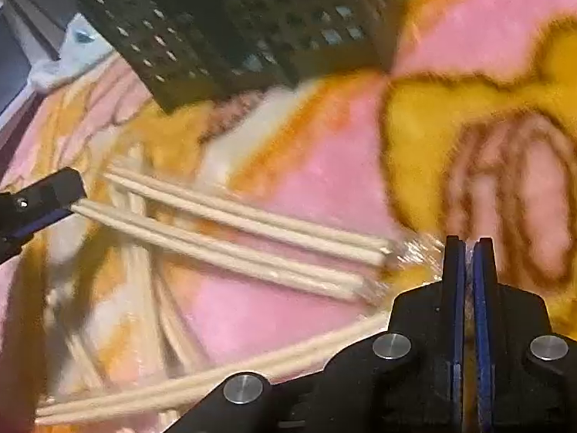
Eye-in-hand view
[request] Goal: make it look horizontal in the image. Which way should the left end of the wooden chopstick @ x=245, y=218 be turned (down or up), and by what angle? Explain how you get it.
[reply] Ends: left x=105, y=171; right x=390, y=255
Result: Turn it 16 degrees down.
